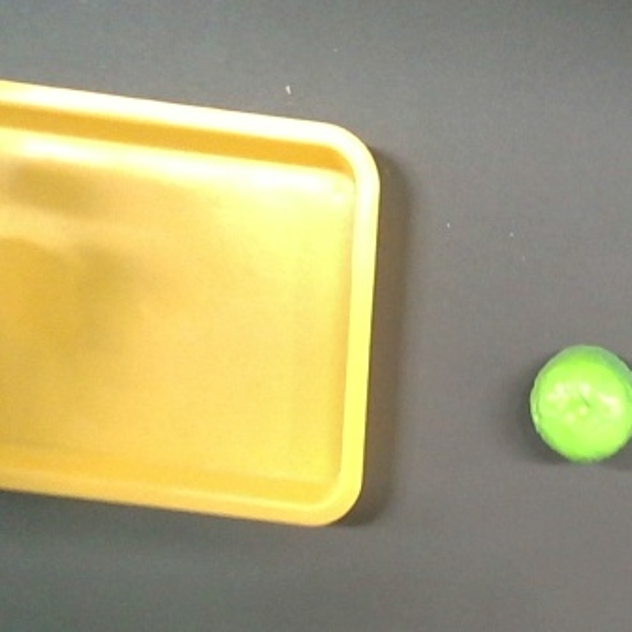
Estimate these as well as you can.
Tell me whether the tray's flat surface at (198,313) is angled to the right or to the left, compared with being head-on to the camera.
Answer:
To the left.
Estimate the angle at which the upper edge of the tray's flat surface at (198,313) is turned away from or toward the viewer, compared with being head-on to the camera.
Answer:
Toward the viewer by 2 degrees.
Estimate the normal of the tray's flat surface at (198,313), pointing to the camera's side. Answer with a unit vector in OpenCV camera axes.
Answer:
x=-0.38, y=0.02, z=-0.93
